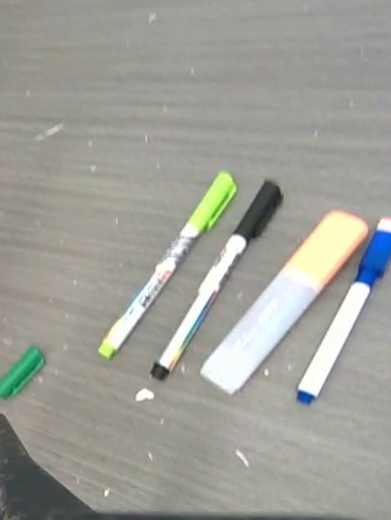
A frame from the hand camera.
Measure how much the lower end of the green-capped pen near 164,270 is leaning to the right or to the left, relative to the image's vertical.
36° to the left
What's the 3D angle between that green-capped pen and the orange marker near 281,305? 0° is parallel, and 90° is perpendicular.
6°
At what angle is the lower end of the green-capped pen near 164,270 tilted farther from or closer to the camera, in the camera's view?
20° closer to the camera
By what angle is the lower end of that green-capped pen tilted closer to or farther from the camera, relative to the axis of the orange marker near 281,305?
5° closer to the camera
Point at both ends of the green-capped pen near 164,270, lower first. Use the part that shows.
103,355 and 233,176
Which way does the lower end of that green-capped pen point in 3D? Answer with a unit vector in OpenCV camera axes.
x=-0.52, y=0.77, z=-0.37
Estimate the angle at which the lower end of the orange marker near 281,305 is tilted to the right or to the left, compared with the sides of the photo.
39° to the left
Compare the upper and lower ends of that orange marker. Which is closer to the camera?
the lower end
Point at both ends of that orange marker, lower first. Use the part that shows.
216,385 and 355,216
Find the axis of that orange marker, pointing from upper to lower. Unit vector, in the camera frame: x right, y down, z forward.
x=-0.58, y=0.76, z=-0.29
